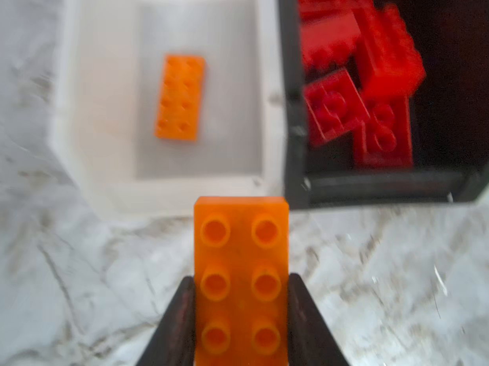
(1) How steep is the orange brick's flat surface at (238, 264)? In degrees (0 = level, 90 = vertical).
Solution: 5 degrees
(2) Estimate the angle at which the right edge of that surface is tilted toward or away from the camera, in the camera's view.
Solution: Toward by 1 degree
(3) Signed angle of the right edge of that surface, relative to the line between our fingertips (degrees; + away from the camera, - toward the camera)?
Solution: -2
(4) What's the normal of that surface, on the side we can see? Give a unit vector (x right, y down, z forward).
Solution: [0.00, 0.05, -1.00]
